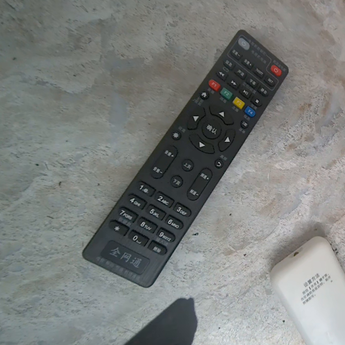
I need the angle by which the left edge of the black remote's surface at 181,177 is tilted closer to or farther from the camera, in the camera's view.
farther by 8 degrees

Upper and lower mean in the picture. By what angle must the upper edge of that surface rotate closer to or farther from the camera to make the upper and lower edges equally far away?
turn it farther from the camera by 2 degrees

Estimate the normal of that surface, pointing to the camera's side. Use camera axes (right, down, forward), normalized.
[-0.16, 0.02, -0.99]

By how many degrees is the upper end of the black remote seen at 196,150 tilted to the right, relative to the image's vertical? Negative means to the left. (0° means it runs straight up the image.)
33

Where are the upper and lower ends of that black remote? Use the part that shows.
264,45 and 114,276

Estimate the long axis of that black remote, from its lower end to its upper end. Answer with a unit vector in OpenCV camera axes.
[0.52, -0.85, -0.10]

